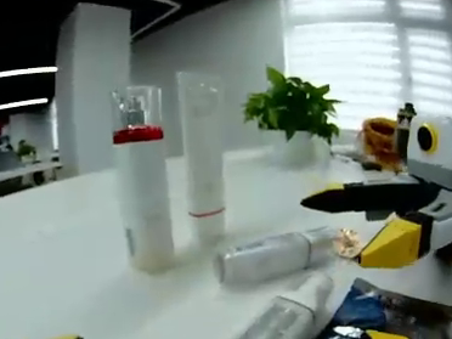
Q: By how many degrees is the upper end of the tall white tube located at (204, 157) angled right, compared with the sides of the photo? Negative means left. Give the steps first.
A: Ends: upper (198, 70); lower (210, 244)
Result: -4
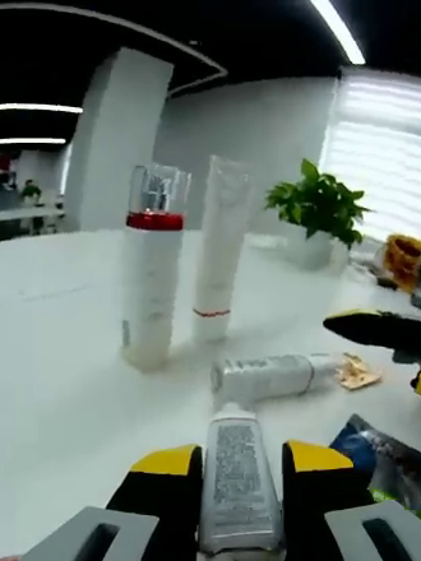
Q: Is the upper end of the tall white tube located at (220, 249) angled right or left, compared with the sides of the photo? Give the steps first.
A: Ends: upper (235, 158); lower (208, 341)
Result: right
